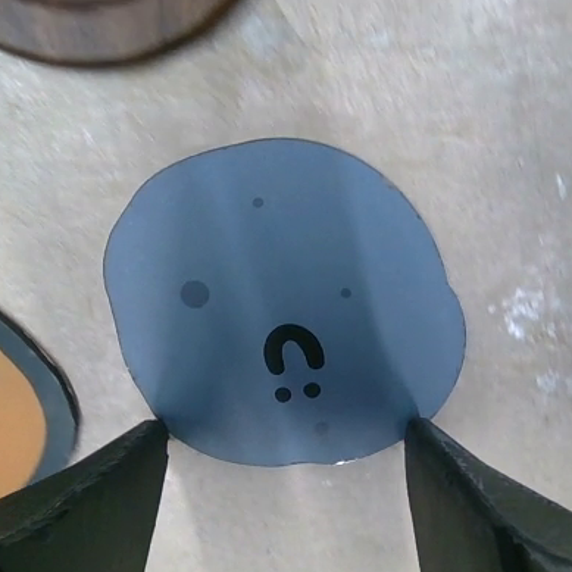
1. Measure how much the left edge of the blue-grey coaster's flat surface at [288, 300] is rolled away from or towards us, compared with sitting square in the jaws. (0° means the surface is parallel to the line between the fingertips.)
Away by 1°
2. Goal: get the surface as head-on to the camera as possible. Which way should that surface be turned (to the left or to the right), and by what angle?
Turn it right by 3°
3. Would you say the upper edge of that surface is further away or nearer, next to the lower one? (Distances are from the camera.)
Nearer
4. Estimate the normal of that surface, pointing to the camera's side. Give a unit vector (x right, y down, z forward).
(-0.05, 0.28, -0.96)
